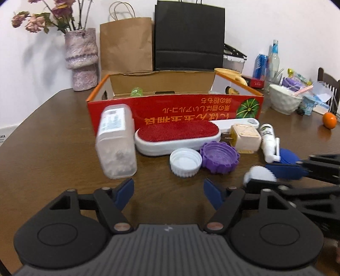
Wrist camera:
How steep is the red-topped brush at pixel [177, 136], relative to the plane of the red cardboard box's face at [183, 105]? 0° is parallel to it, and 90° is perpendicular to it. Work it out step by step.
Ends: left [135, 144]; right [219, 128]
Axis, right to left (right, down, forward): x=-0.95, y=0.18, z=-0.24
Other normal: x=0.22, y=0.57, z=-0.79
Result: 5 deg.
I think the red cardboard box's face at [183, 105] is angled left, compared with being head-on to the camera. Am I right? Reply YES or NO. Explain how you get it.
Normal (right, down, forward): x=0.22, y=0.57, z=-0.79
Result: NO
